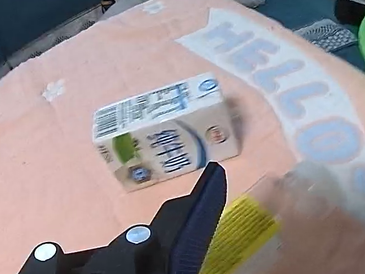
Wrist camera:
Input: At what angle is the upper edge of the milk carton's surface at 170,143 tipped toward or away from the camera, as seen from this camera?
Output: 43° toward the camera
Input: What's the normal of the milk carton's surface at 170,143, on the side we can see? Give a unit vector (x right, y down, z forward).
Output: x=0.17, y=0.66, z=-0.73
